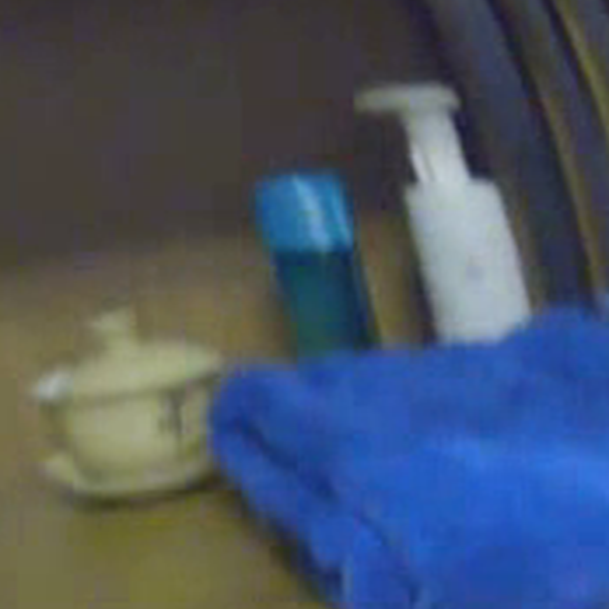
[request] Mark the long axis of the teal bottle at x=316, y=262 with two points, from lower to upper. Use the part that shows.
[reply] x=336, y=354 and x=293, y=172
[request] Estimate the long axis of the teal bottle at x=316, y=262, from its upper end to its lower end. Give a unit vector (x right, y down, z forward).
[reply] [0.15, 0.98, 0.12]
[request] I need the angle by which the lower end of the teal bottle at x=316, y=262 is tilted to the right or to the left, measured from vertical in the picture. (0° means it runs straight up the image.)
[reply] right by 13°
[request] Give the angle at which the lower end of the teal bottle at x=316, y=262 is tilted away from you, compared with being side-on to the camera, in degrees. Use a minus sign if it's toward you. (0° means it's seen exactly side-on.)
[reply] 5
